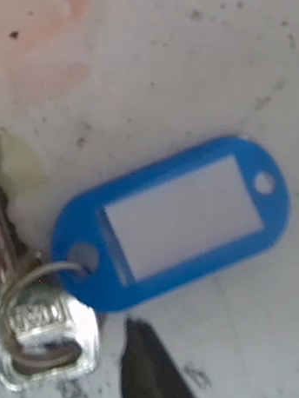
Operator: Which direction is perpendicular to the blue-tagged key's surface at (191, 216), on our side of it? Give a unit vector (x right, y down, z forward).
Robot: [0.23, 0.39, -0.89]
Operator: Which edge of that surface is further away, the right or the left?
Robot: Right.
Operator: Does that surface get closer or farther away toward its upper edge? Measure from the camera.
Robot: Closer.
